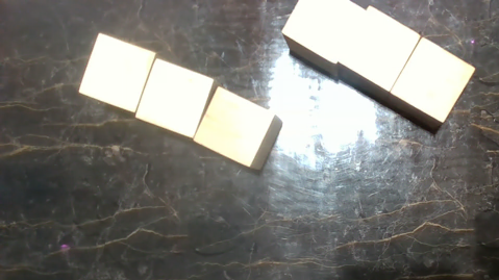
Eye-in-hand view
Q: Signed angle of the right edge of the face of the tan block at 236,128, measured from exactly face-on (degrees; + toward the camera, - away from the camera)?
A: 14
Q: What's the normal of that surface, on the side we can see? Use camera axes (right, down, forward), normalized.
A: [-0.21, -0.05, -0.98]
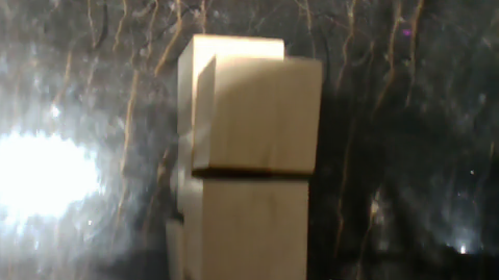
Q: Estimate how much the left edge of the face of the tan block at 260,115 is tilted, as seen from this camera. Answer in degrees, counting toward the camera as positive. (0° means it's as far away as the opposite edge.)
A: 16
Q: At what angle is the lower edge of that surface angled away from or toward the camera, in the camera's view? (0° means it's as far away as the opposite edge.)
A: Toward by 8 degrees.
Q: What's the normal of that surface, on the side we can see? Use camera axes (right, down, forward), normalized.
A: [0.25, -0.08, -0.96]
